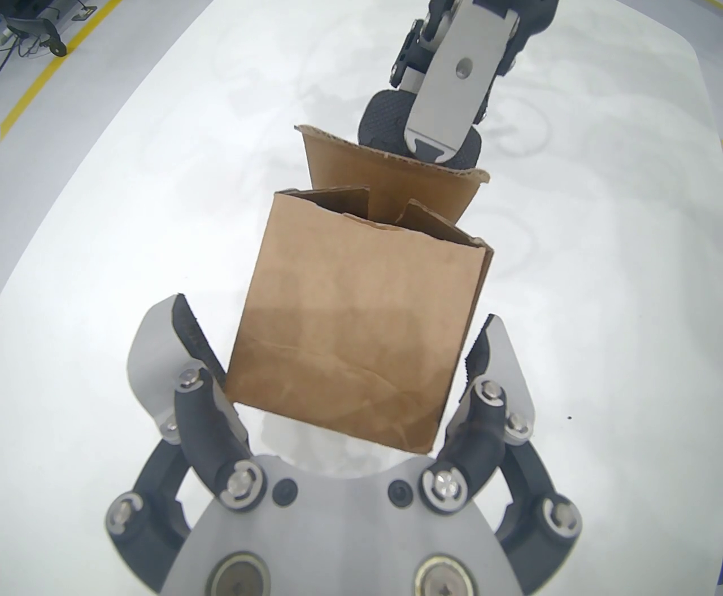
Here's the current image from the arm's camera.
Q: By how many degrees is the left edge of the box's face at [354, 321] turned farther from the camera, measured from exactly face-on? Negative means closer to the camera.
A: -1
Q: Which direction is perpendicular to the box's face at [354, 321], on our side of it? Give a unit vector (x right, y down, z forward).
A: [0.04, -0.06, -1.00]
